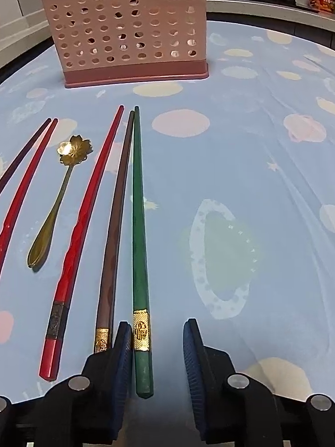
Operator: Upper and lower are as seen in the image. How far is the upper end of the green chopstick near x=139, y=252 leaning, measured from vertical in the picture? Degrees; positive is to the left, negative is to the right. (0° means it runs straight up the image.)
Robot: 2
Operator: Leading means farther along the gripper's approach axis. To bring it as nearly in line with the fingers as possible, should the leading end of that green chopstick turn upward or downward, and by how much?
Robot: turn it 44° down
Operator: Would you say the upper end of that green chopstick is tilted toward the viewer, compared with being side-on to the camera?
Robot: no
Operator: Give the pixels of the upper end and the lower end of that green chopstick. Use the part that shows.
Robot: x=137, y=107 and x=145, y=398
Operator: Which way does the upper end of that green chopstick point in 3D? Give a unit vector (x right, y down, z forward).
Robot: x=-0.08, y=-0.77, z=0.63
